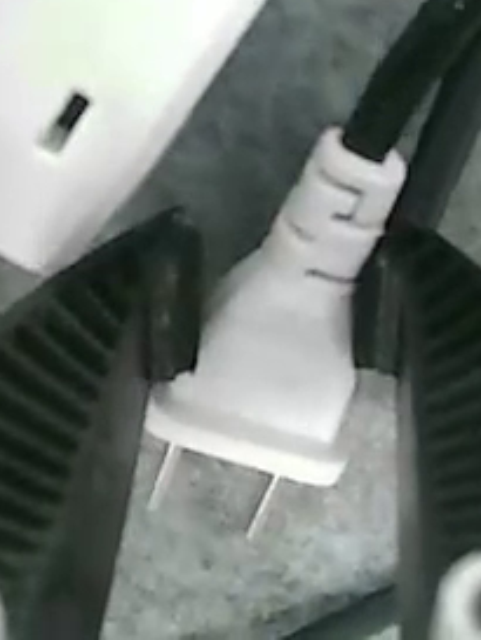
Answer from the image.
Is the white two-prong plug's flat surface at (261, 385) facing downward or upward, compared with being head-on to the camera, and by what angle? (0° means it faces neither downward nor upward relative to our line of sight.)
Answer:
down by 20 degrees
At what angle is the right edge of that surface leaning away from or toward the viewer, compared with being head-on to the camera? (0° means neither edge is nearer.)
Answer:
toward by 5 degrees
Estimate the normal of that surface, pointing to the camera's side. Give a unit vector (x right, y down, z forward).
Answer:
[-0.11, 0.28, -0.95]
